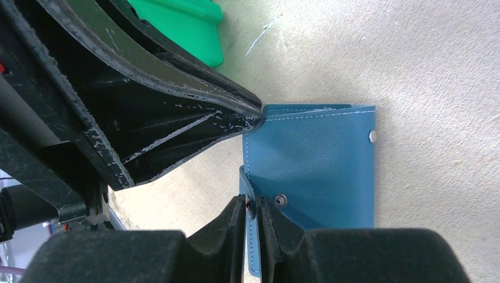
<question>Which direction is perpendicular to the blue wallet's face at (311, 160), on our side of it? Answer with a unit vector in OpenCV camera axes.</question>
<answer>[-0.50, 0.12, -0.85]</answer>
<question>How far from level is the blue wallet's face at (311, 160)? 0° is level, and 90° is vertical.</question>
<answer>5 degrees.</answer>
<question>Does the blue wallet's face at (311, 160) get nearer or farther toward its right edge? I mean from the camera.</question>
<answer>Nearer.</answer>
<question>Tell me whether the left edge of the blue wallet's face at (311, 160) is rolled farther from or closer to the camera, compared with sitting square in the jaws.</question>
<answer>Farther.</answer>
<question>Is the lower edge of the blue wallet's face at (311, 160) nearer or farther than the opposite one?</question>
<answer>Farther.</answer>
